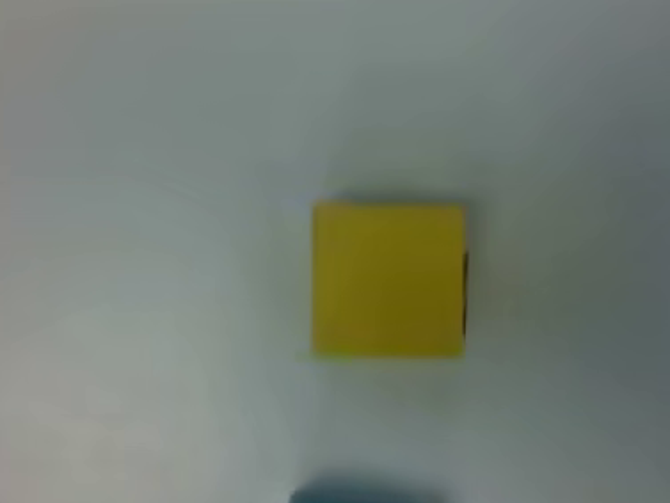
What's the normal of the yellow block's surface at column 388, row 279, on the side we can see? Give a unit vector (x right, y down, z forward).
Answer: (0.00, -0.02, -1.00)
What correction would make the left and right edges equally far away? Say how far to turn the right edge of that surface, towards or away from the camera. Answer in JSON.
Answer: {"turn": "towards", "degrees": 3}
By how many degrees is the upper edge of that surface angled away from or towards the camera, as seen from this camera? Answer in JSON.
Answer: {"direction": "none", "degrees": 0}
